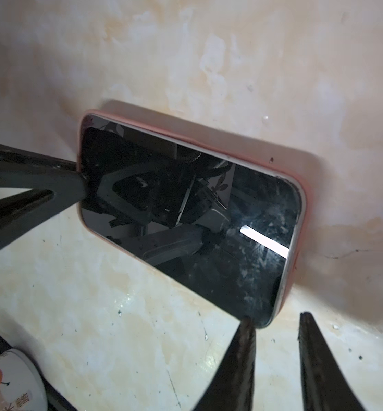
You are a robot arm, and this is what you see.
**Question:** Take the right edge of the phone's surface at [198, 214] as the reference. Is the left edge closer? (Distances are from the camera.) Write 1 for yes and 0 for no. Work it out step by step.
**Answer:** Normal (right, down, forward): [-0.64, 0.18, -0.74]
Result: 0

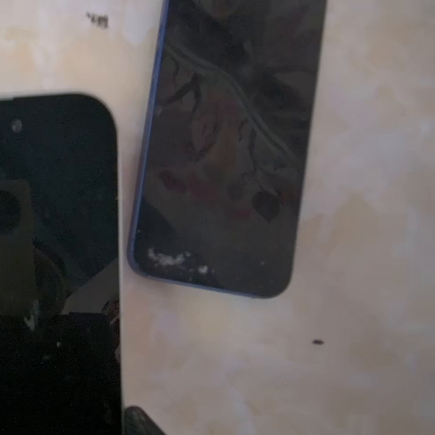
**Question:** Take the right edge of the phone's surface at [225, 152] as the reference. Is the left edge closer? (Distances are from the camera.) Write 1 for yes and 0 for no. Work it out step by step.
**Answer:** Normal (right, down, forward): [0.49, -0.15, -0.86]
Result: 1

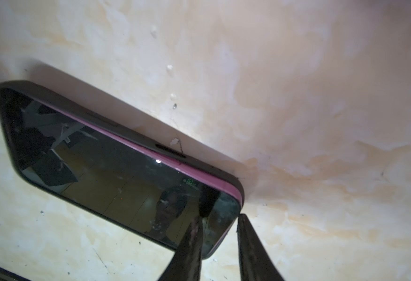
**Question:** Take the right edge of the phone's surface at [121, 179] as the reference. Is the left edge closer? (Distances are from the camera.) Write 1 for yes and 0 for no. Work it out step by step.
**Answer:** Normal (right, down, forward): [-0.20, 0.43, -0.88]
Result: 0

